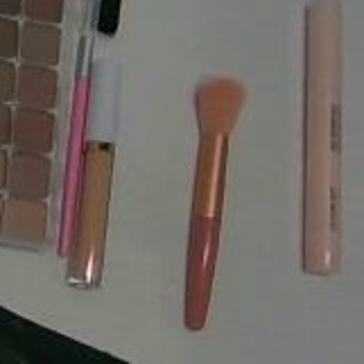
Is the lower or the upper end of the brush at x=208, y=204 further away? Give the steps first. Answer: Ends: upper x=220, y=79; lower x=195, y=329
Axis, lower to upper (right, down, forward): [0.09, -0.96, 0.26]
Result: the upper end
